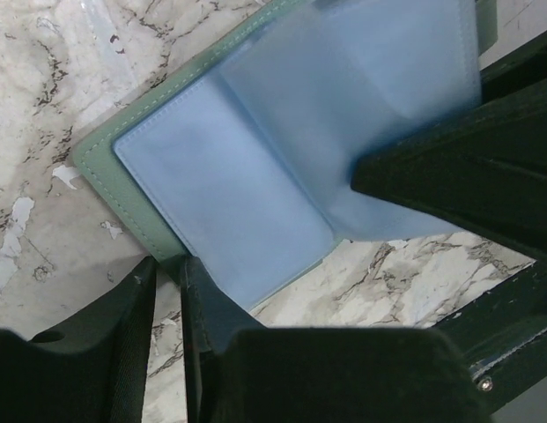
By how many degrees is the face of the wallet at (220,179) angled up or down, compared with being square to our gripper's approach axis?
Up by 30°.
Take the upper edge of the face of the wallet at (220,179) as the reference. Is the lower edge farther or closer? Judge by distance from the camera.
Farther.
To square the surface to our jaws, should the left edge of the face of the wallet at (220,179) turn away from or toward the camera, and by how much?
Turn it away from the camera by 14°.
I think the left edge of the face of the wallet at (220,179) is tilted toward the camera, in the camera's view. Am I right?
Yes.
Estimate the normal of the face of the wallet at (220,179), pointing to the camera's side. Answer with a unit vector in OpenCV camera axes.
(0.44, 0.32, -0.84)
